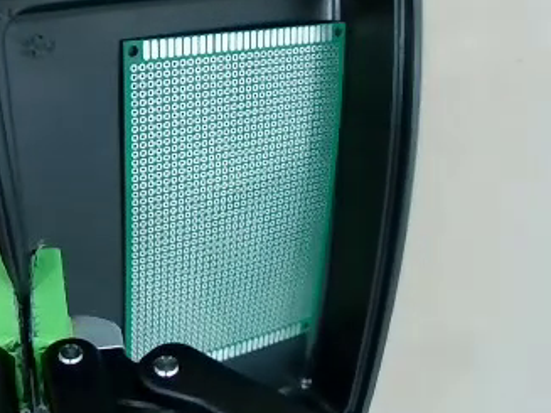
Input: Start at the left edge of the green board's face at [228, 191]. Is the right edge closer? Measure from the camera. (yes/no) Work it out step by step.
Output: Normal (right, down, forward): [0.54, 0.38, -0.75]
Result: No.
